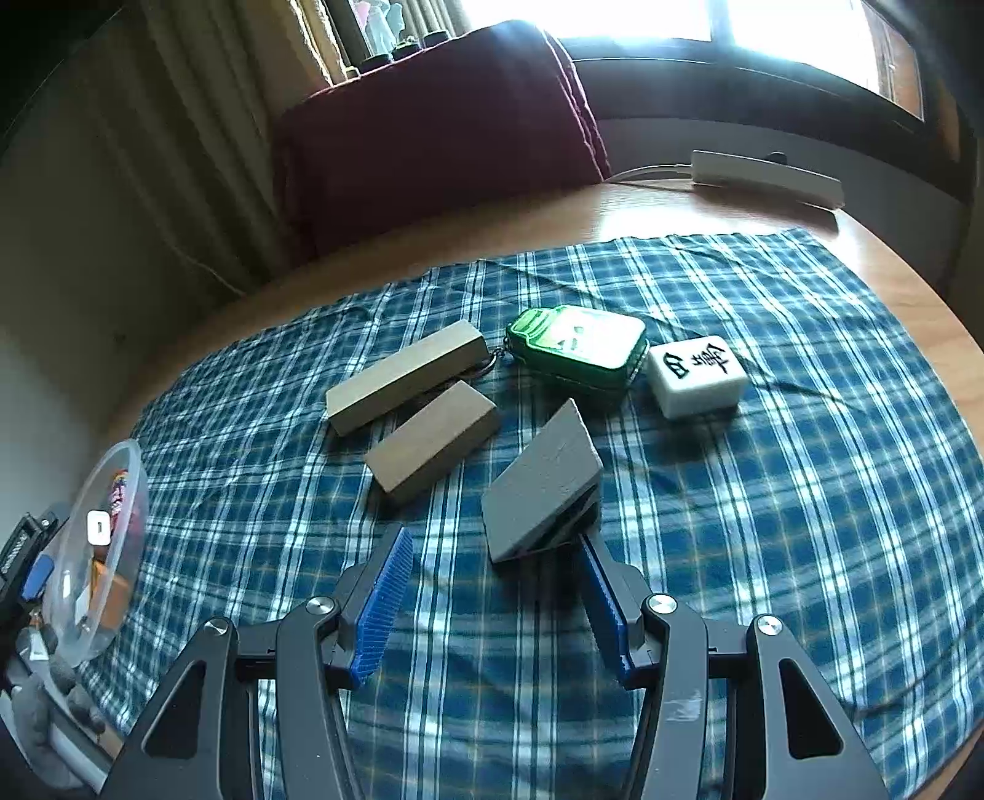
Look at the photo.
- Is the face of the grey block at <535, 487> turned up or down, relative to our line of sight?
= Up.
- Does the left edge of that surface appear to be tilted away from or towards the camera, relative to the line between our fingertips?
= Away from the camera.
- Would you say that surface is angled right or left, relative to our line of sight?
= Left.
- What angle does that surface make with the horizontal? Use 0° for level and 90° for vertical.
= 40 degrees.
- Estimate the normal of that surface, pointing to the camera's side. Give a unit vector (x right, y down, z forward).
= [-0.81, -0.39, -0.43]
